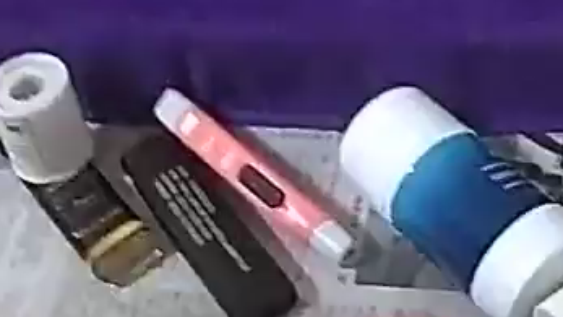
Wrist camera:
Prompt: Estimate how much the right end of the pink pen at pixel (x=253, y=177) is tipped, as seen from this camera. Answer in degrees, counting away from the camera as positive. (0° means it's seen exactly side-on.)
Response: -34

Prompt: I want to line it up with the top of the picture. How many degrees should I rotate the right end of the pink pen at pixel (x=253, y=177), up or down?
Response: turn it up by 39 degrees

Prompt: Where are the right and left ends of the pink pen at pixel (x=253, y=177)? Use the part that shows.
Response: (x=350, y=255) and (x=158, y=98)

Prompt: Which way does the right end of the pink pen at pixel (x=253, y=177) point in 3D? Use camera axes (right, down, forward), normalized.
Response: (0.67, 0.52, -0.54)

